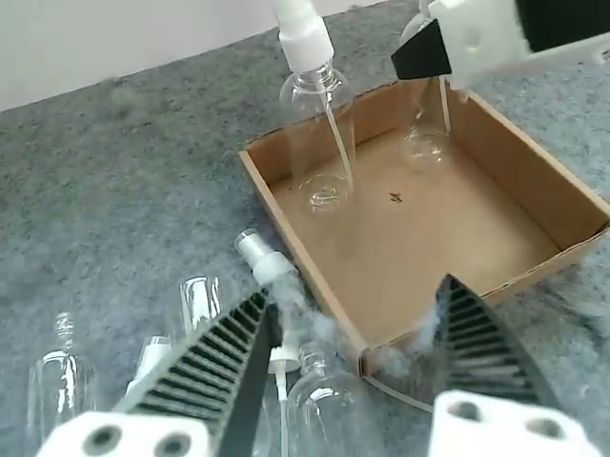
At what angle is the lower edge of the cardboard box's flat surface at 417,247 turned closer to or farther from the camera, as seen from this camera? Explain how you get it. Normal (right, down, forward): x=-0.09, y=-0.56, z=-0.82
Result: Closer to the camera by 32 degrees.
